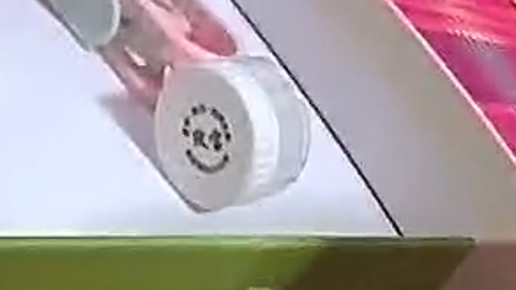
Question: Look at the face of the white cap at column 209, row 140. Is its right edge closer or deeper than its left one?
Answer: Closer.

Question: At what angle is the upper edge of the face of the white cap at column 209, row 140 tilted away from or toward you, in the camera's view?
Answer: Toward me by 7°.

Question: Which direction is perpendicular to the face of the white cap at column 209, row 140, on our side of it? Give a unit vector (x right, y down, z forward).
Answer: [-0.48, 0.10, -0.87]

